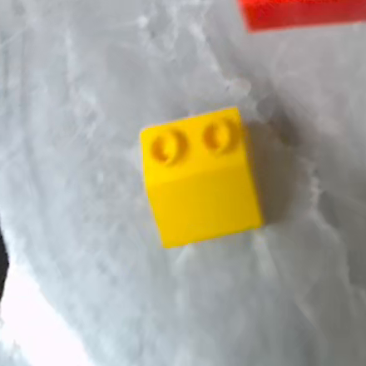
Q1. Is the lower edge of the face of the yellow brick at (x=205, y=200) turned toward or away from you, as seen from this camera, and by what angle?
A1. Away by 40 deg.

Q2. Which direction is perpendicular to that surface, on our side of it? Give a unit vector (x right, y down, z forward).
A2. [-0.02, 0.63, -0.78]

